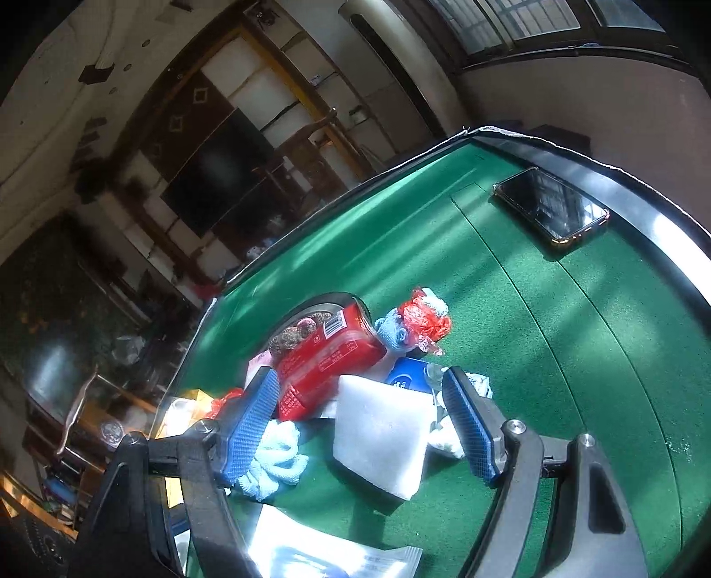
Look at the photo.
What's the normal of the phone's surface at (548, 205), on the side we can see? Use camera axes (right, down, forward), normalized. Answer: (-0.57, -0.65, -0.50)
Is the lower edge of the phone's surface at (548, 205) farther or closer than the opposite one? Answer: closer
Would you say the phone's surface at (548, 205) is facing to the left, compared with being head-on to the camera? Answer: yes
